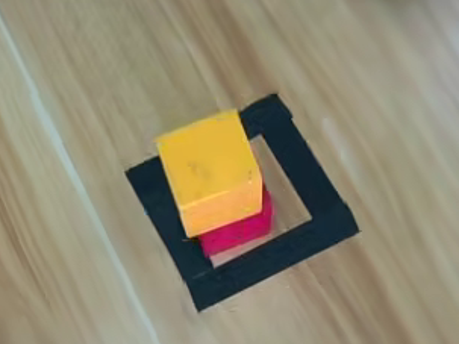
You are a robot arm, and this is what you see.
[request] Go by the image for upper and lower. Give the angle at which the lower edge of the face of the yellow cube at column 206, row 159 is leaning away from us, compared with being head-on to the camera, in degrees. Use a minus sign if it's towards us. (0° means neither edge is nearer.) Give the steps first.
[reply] Normal (right, down, forward): x=-0.06, y=-0.47, z=-0.88
Result: -29
